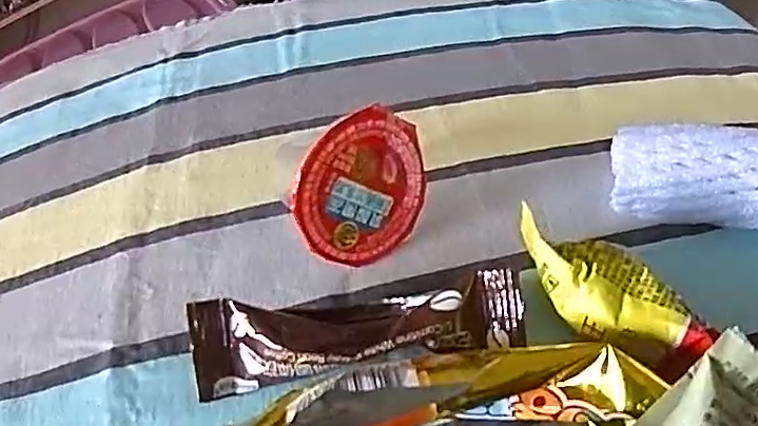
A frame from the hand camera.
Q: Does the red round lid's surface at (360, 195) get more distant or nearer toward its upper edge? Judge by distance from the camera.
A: nearer
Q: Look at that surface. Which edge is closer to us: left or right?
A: the left edge
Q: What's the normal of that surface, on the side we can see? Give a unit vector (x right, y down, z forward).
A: (0.54, 0.28, -0.79)
